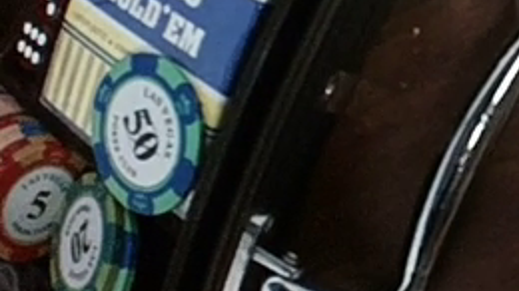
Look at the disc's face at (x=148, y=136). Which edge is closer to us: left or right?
the right edge
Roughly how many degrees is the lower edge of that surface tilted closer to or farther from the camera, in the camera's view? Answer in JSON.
{"direction": "farther", "degrees": 4}
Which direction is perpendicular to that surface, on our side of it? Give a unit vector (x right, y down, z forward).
[-0.55, 0.07, -0.83]
